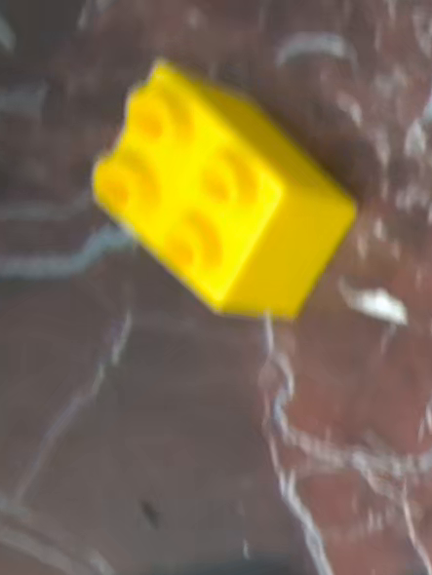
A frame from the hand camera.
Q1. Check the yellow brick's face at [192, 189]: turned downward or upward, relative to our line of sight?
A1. Up

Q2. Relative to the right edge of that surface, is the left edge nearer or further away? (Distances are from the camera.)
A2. Further away

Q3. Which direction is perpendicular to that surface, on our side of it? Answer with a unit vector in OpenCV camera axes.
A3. x=-0.73, y=-0.08, z=-0.68

